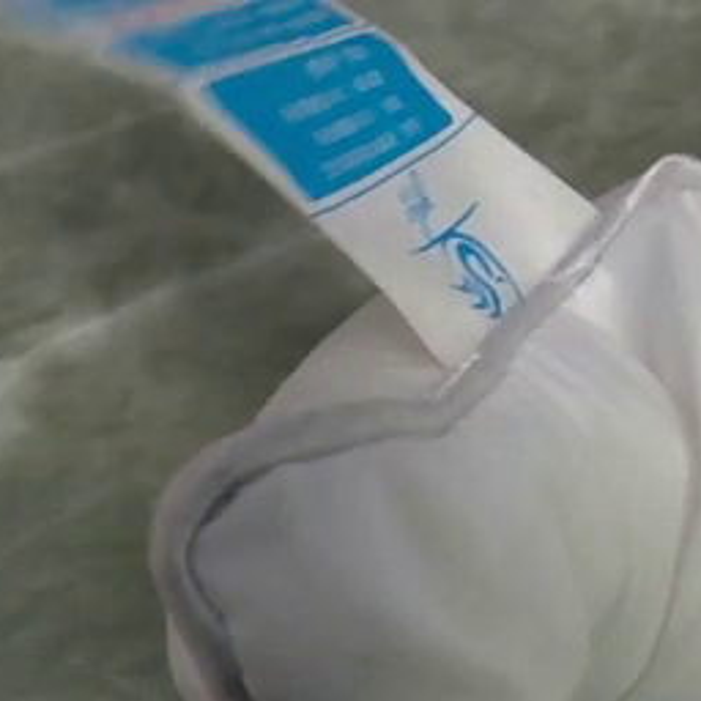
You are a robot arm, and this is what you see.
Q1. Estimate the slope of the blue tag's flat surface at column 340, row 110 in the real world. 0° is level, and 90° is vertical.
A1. 33°

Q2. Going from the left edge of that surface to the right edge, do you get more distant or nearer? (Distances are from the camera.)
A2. More distant

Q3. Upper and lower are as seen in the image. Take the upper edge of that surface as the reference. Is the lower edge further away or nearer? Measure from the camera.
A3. Nearer

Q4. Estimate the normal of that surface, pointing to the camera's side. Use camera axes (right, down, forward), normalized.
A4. x=0.29, y=-0.59, z=-0.75

